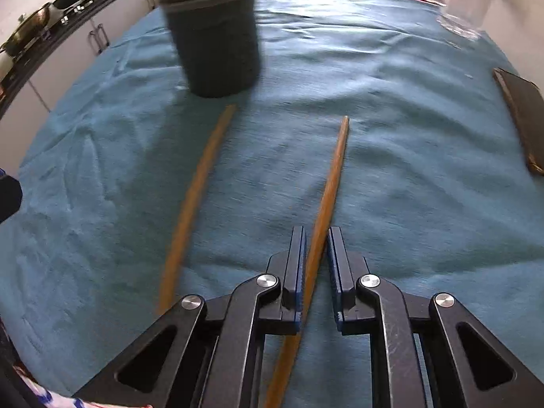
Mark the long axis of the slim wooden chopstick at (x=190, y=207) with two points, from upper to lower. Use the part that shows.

(x=232, y=103) and (x=162, y=315)

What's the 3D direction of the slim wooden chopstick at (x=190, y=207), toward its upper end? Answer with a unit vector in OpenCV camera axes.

[0.19, -0.90, 0.39]

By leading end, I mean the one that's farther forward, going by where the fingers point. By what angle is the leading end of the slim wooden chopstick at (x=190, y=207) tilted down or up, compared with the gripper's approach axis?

43° up

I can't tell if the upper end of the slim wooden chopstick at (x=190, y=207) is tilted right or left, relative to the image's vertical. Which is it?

right

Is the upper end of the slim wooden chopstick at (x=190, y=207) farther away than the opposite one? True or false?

true

